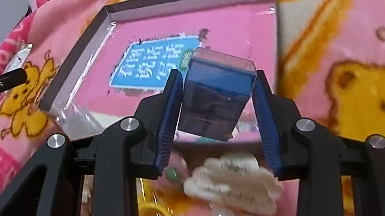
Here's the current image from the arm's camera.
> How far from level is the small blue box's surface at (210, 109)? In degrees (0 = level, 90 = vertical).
74 degrees.
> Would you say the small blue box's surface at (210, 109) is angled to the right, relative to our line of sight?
No.
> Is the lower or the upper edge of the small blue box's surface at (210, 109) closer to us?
Upper.
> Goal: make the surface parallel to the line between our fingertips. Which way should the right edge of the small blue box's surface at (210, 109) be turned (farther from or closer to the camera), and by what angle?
Turn it farther from the camera by 9 degrees.
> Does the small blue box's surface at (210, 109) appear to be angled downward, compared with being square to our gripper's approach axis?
Yes.
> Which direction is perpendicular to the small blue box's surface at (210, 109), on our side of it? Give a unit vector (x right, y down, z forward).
(-0.23, 0.73, -0.65)
